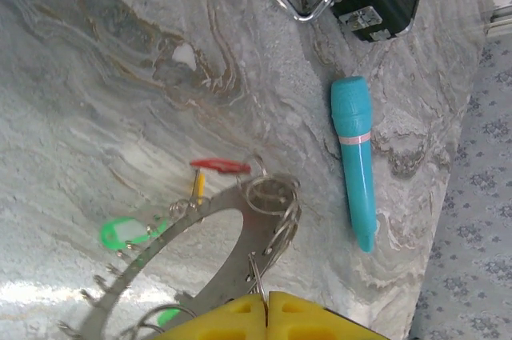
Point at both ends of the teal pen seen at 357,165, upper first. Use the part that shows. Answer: 347,78 and 367,251
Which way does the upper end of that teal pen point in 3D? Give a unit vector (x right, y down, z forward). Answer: [-0.25, -0.89, -0.39]
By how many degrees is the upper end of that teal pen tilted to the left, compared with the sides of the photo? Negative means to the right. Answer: 7
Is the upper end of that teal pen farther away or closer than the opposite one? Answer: closer
